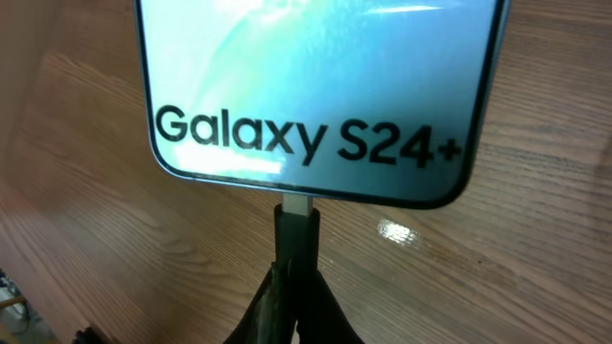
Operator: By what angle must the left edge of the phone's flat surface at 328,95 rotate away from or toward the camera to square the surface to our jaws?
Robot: turn it toward the camera by 11°
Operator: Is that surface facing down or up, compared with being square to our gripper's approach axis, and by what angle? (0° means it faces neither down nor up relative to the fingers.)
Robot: up by 8°
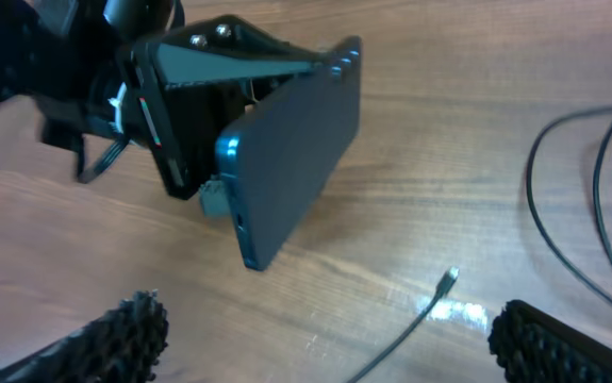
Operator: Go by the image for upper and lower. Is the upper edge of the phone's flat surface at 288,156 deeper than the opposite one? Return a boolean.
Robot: false
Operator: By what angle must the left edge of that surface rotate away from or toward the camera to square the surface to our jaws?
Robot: turn it away from the camera by 70°
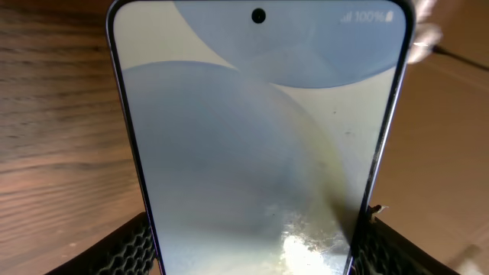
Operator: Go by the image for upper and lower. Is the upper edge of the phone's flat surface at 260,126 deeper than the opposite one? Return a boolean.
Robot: false
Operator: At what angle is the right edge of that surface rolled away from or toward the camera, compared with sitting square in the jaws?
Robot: toward by 1°
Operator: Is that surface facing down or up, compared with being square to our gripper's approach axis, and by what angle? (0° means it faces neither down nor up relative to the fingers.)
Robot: up by 2°
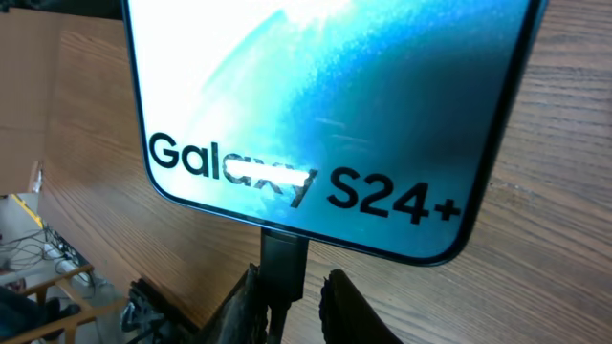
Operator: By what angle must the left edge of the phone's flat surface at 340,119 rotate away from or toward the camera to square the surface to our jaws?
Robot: turn it toward the camera by 17°
